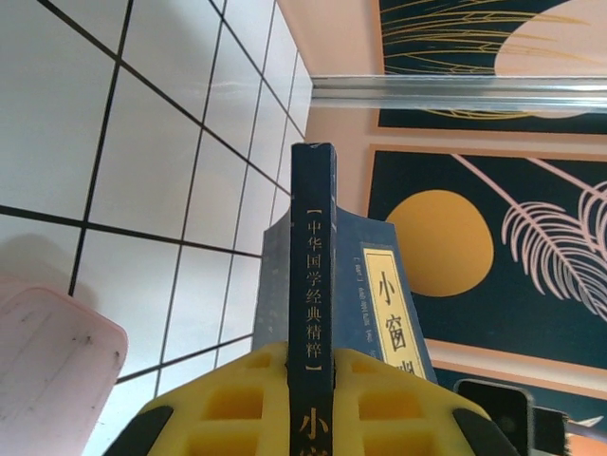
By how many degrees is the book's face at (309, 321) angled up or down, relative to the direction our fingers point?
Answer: Up by 36 deg
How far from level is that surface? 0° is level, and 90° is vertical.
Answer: 76 deg
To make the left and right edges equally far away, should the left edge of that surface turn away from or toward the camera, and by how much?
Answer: Turn it away from the camera by 1 deg
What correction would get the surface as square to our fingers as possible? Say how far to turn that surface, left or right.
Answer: 0 deg
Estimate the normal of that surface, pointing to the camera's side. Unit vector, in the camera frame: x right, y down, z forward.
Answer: (0.00, -0.18, -0.98)
